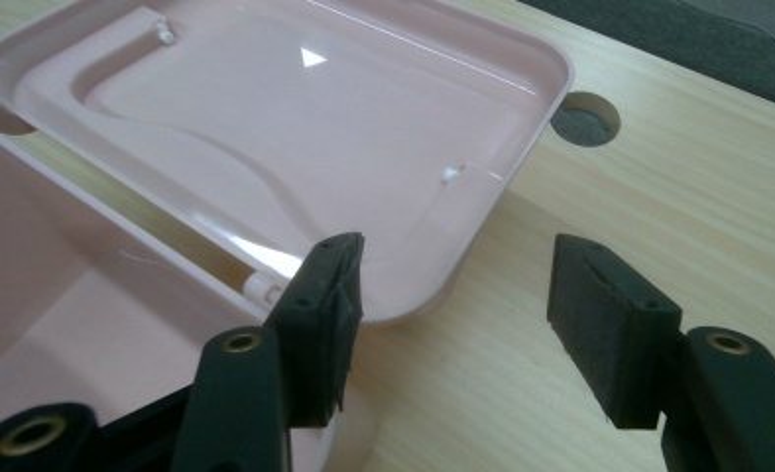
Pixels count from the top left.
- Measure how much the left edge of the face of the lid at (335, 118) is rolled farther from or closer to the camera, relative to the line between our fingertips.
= 0°
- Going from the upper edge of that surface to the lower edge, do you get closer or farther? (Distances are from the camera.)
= closer
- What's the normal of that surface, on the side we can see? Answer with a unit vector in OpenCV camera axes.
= (-0.05, -0.48, -0.87)
